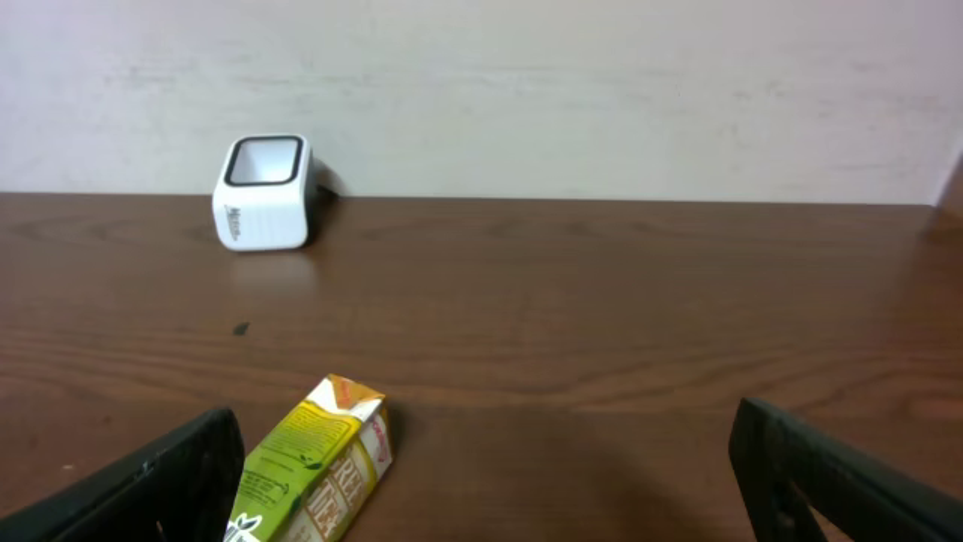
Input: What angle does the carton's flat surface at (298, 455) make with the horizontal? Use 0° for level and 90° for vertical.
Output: 4°.
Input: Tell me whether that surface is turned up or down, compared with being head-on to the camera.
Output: Up.
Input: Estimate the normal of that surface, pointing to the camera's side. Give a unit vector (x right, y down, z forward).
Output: x=0.07, y=-0.87, z=-0.50
